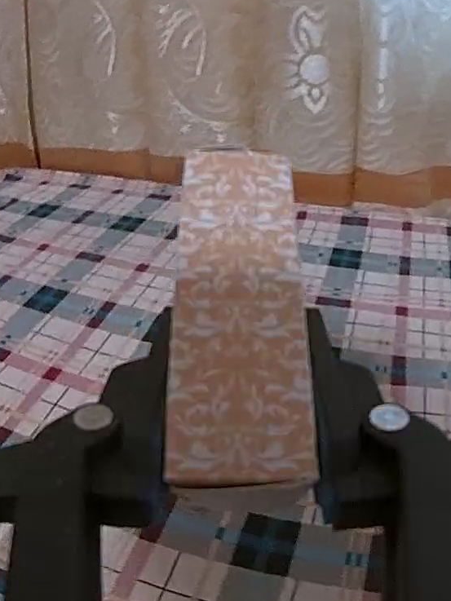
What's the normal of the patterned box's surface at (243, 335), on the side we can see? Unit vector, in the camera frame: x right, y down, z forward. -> x=0.00, y=-0.49, z=-0.87
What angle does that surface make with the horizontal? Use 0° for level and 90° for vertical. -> 24 degrees
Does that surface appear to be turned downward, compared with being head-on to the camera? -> no
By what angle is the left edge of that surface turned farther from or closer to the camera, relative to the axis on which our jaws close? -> 1 degree closer
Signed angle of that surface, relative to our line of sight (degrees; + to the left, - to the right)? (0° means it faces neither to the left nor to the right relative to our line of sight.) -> -2
